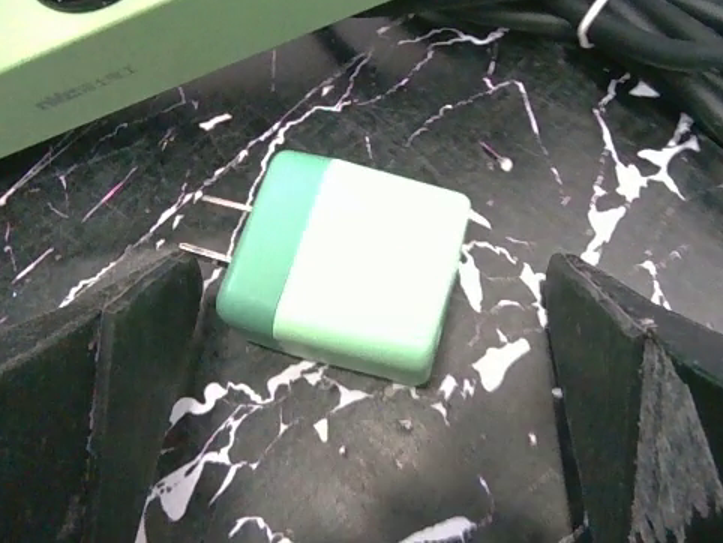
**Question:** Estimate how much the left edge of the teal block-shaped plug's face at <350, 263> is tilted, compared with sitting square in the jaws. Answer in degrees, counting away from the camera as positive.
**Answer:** 4

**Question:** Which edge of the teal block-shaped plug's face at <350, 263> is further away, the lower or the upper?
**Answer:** upper

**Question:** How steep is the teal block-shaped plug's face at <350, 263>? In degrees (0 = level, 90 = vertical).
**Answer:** 3°

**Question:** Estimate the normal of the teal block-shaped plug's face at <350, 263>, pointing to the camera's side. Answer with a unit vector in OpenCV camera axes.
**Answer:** (-0.11, -0.27, -0.96)

